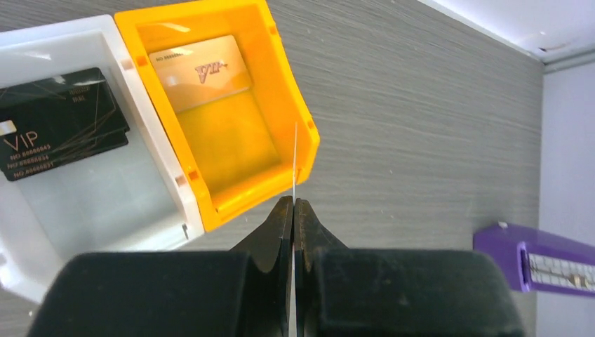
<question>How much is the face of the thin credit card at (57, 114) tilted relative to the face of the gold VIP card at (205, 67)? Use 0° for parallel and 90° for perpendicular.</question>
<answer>3°</answer>
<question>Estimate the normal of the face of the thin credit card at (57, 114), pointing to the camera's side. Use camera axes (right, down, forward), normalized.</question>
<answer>x=0.50, y=-0.03, z=-0.86</answer>
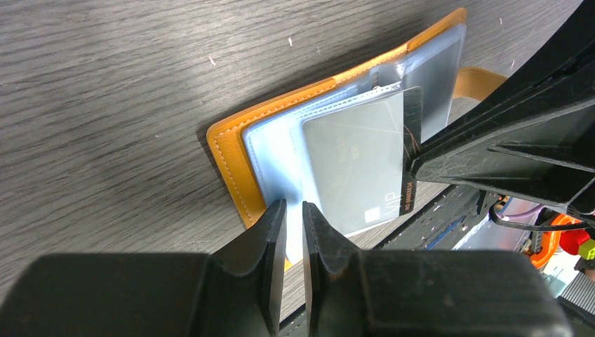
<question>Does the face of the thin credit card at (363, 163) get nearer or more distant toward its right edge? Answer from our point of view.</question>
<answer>more distant</answer>
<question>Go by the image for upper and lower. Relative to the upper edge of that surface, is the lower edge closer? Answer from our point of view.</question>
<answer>no</answer>
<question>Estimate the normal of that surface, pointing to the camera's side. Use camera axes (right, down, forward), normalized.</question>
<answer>x=0.18, y=0.54, z=-0.82</answer>
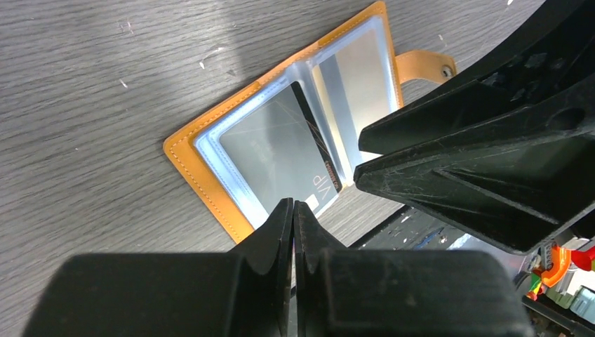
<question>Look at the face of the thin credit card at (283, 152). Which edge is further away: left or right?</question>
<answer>right</answer>
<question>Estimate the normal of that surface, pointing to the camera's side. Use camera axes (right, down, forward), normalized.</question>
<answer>x=0.56, y=0.34, z=-0.76</answer>
